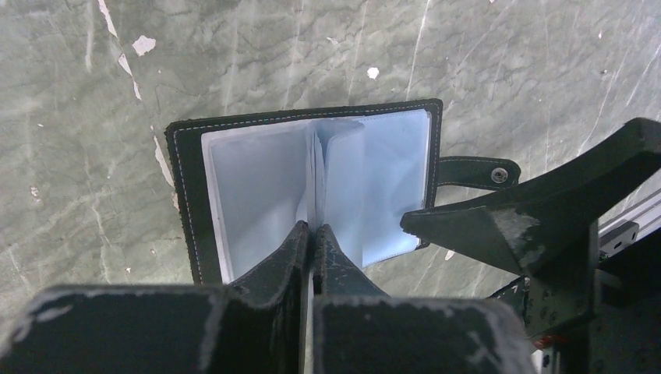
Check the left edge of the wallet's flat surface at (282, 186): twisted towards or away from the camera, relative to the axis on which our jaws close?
Towards.
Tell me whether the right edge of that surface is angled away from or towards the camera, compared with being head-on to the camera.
Away.
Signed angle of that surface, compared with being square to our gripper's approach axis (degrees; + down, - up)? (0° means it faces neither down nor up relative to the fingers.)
-35
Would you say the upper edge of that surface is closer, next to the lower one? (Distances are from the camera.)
Yes.
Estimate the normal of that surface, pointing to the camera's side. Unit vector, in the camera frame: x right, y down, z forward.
x=0.41, y=0.25, z=-0.88
